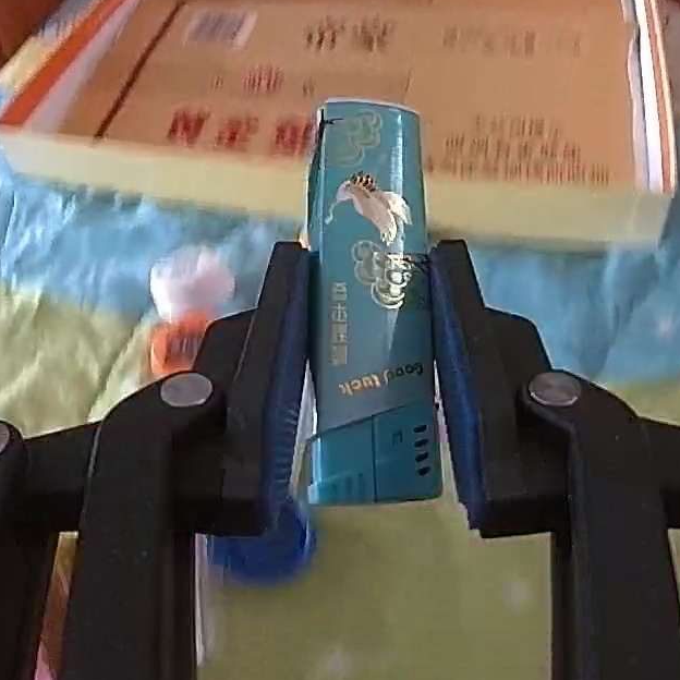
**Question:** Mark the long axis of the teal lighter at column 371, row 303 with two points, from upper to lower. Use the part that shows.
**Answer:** column 364, row 100 and column 380, row 504

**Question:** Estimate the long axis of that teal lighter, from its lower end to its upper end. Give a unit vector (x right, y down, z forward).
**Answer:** [-0.02, -0.97, 0.23]

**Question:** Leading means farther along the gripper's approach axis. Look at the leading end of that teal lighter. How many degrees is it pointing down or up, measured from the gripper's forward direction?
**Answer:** Up by 41 degrees

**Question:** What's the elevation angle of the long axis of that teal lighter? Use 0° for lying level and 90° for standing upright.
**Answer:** 16 degrees

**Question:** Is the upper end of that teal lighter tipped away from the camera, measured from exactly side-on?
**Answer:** Yep

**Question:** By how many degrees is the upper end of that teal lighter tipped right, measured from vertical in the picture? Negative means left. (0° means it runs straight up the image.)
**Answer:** -2

